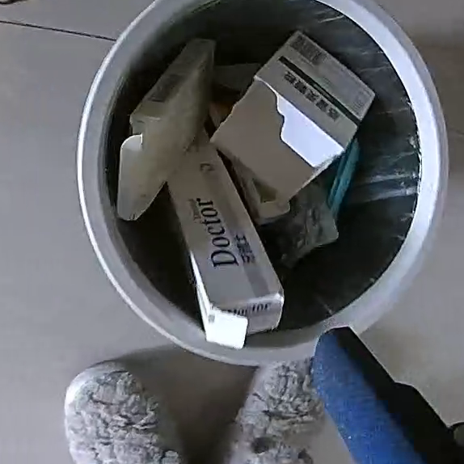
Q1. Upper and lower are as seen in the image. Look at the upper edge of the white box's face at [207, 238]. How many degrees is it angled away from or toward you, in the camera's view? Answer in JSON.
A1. {"direction": "away", "degrees": 44}

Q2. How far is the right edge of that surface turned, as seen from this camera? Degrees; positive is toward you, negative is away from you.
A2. -9

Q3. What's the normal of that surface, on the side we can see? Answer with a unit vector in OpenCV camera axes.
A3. (0.15, -0.70, -0.70)

